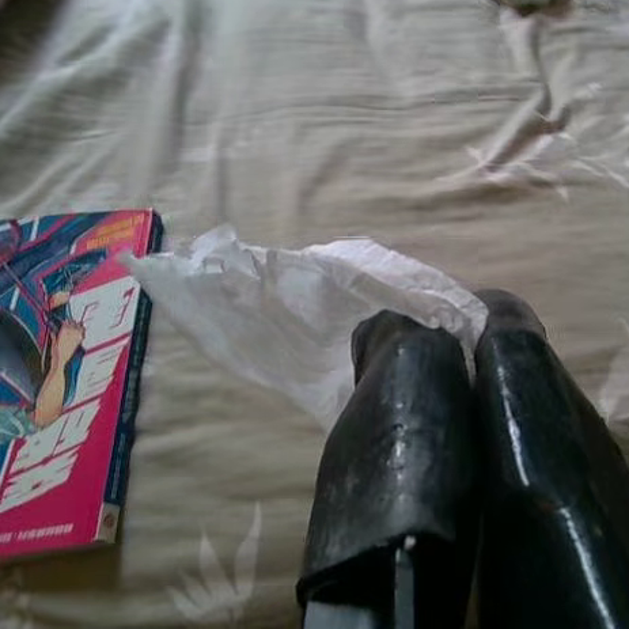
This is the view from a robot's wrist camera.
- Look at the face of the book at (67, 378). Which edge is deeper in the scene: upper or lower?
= the upper edge
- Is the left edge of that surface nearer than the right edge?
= no
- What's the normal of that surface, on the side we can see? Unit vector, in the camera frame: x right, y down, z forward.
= x=-0.13, y=-0.52, z=-0.85
